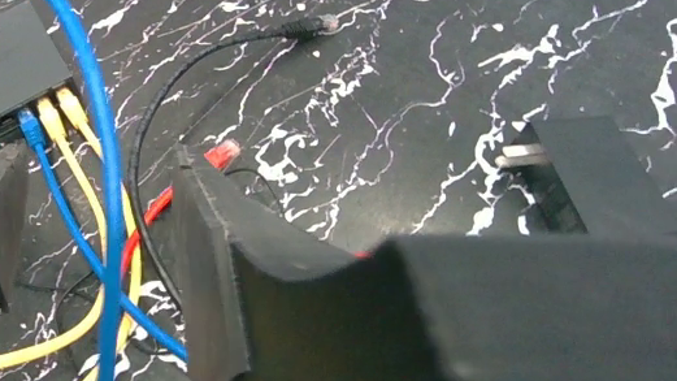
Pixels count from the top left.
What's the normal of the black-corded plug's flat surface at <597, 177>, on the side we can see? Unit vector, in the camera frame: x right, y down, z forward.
x=0.14, y=-0.45, z=-0.88
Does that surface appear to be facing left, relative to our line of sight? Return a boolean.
False
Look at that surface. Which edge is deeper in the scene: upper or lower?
Upper
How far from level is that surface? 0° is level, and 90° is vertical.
3 degrees
